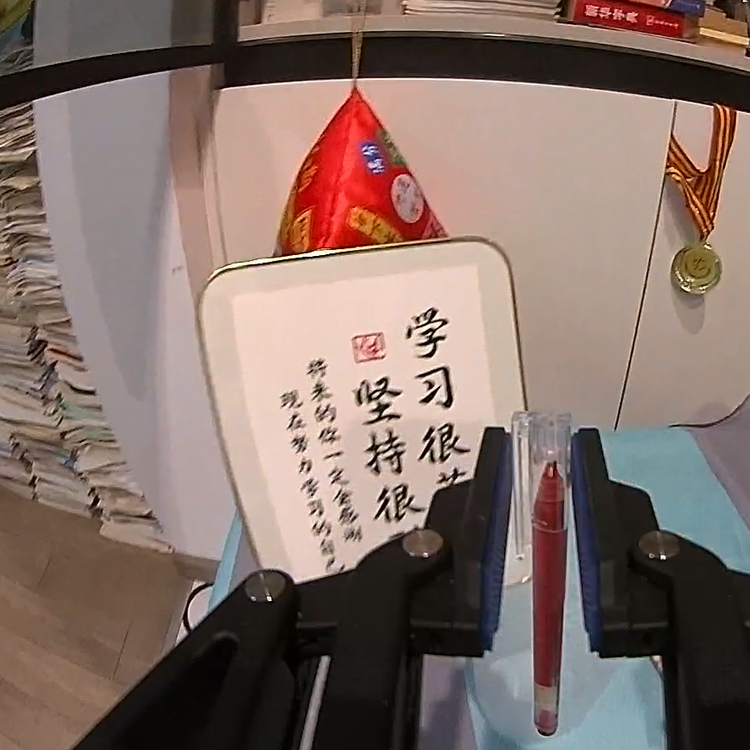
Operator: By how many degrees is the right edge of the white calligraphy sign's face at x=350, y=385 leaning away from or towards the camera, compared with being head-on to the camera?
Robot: away by 5°
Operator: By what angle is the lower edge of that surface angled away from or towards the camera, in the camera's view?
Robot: away by 10°
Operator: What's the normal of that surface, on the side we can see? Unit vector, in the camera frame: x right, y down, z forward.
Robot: x=0.13, y=0.15, z=-0.98
